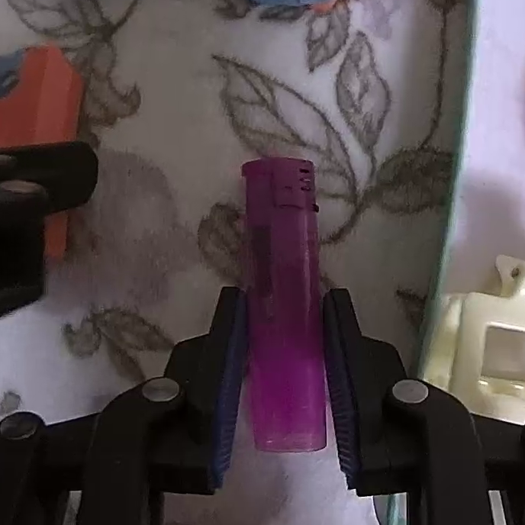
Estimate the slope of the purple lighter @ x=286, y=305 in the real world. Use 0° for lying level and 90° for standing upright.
6°

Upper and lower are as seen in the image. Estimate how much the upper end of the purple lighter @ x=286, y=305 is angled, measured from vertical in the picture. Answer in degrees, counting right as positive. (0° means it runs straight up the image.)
-1

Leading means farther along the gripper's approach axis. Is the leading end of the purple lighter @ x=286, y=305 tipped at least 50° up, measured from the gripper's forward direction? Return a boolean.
True

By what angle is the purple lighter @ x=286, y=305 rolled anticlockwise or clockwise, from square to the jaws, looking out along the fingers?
Anticlockwise by 1°

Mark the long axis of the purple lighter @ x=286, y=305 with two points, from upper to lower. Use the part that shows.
x=283, y=157 and x=288, y=452

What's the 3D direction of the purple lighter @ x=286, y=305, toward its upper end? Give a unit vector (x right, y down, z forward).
[-0.01, -1.00, -0.03]

